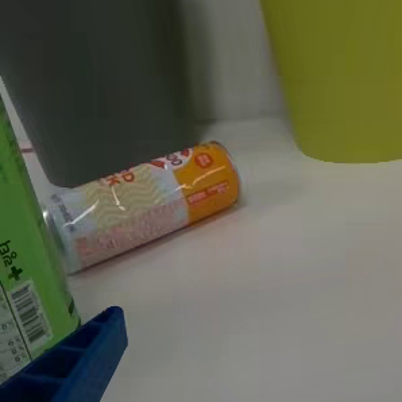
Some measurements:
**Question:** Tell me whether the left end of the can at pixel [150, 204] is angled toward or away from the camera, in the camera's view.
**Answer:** Toward the camera

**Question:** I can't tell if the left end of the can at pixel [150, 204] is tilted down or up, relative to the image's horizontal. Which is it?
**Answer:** Down

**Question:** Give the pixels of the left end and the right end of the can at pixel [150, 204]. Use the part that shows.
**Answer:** [55, 243] and [235, 169]

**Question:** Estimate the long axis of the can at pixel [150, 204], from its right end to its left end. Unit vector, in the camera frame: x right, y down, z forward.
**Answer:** x=-0.86, y=0.37, z=-0.35

